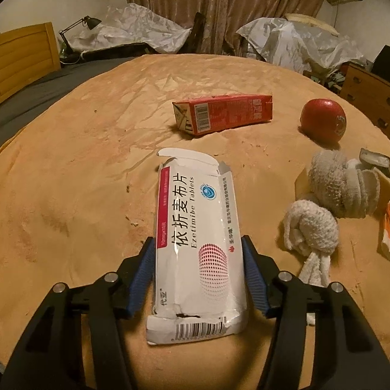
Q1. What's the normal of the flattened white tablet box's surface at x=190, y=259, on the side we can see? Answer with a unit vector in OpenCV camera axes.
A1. x=0.36, y=-0.54, z=-0.76

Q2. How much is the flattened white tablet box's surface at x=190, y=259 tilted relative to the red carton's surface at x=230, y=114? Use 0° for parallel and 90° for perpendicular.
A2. 58°

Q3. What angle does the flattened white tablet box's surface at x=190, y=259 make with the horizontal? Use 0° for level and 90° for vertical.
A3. 19°

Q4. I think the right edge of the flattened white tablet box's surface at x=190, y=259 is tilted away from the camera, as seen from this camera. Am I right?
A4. Yes

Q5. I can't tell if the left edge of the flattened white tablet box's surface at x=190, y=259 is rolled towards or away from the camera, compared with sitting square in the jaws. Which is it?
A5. Towards the camera

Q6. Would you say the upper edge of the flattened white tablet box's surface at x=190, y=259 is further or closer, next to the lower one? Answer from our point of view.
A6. Further

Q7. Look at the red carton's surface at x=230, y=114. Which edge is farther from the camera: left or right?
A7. The right edge

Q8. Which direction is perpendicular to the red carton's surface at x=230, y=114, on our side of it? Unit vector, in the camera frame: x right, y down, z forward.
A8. x=0.44, y=0.43, z=-0.79

